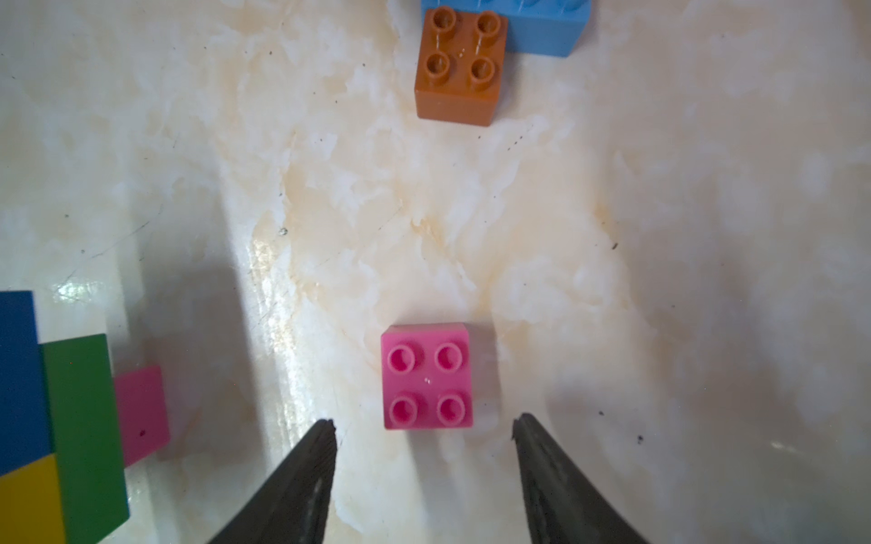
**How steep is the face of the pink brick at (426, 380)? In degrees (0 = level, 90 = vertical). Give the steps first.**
Normal (right, down, forward): (-0.01, -0.07, -1.00)
Up: (-0.01, -0.04, -1.00)
Result: 2 degrees.

